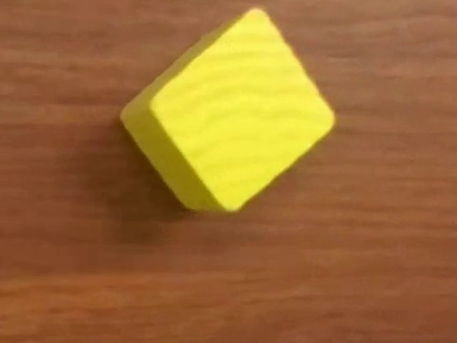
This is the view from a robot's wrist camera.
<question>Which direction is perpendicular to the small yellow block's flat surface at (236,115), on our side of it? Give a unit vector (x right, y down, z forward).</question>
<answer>(0.31, 0.01, -0.95)</answer>
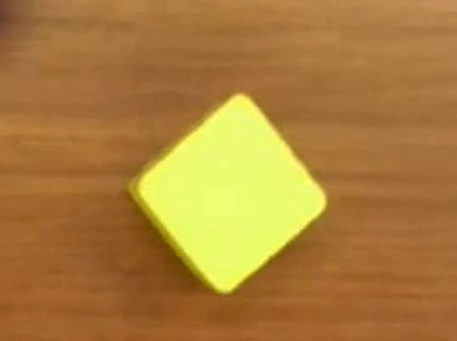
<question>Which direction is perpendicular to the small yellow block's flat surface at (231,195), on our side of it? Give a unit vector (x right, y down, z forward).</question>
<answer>(0.14, -0.02, -0.99)</answer>
